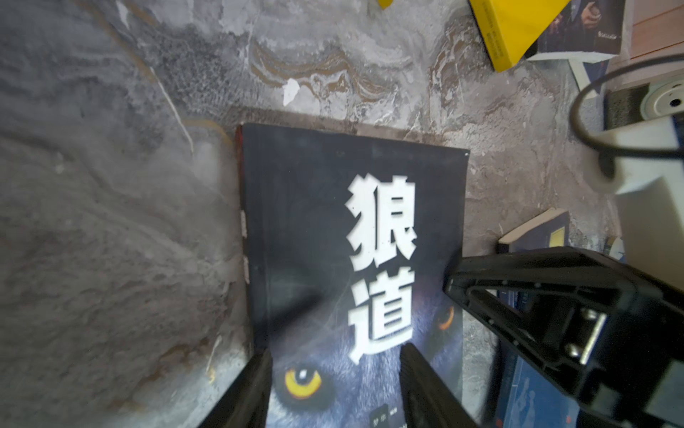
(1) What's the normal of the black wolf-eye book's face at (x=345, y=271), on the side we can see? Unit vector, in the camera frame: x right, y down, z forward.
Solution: x=0.52, y=0.08, z=-0.85
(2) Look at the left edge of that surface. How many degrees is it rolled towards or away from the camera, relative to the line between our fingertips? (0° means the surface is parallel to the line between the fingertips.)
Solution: towards by 30 degrees
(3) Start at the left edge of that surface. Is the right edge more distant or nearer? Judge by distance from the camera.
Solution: more distant
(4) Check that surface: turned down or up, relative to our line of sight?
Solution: down
